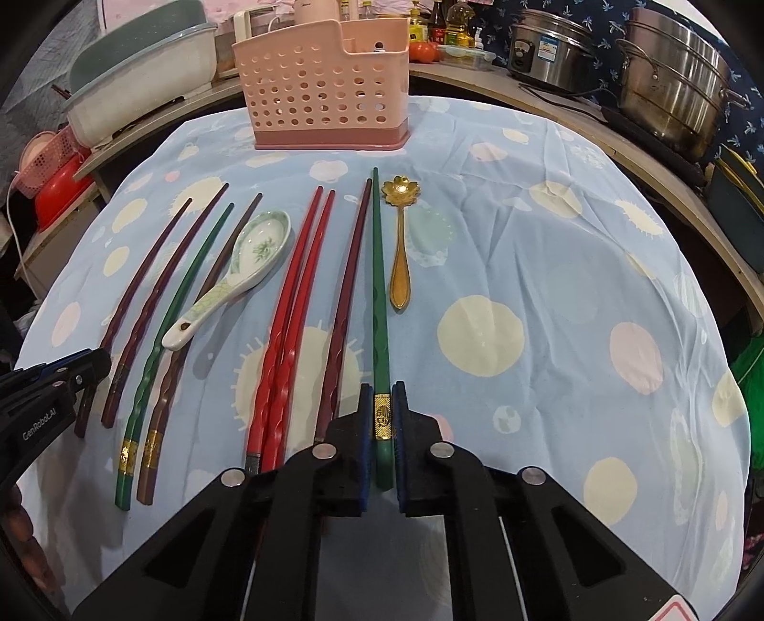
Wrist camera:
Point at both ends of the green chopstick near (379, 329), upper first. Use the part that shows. (375, 167) and (385, 490)
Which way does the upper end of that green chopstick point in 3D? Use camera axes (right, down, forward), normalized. [-0.03, -0.78, 0.62]
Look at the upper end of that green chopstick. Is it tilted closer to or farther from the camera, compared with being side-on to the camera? Farther
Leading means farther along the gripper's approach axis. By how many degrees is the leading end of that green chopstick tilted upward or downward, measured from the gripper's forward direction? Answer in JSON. {"direction": "up", "degrees": 39}
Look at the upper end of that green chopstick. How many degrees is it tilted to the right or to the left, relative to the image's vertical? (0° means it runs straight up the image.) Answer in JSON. {"direction": "left", "degrees": 2}
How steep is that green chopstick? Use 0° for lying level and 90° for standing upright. 3 degrees
